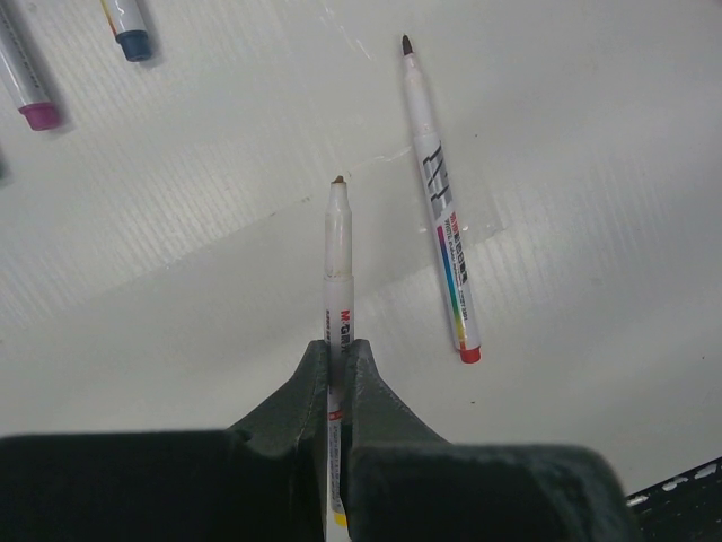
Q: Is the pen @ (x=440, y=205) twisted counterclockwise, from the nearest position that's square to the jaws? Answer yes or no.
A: yes
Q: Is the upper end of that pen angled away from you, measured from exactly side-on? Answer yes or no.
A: no
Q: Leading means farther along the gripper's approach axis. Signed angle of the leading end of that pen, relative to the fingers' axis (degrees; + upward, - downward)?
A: 57
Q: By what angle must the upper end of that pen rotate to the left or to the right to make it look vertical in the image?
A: turn it 12° to the right
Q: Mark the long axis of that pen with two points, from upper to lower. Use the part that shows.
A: (x=404, y=35) and (x=472, y=363)
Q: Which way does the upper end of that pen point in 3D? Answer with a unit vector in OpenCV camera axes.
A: [-0.25, -0.94, -0.24]
